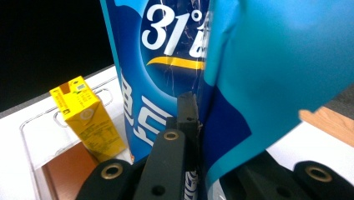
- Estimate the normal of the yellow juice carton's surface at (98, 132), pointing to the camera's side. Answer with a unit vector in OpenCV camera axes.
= (0.66, 0.50, -0.56)
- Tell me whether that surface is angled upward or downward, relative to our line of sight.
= down
